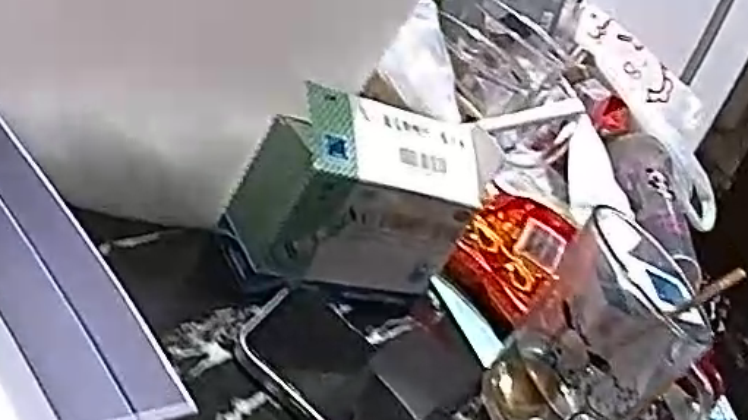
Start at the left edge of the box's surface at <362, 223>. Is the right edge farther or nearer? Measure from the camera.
farther
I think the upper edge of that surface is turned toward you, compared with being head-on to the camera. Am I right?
yes
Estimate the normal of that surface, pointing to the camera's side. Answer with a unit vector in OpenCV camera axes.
x=0.47, y=0.64, z=-0.60
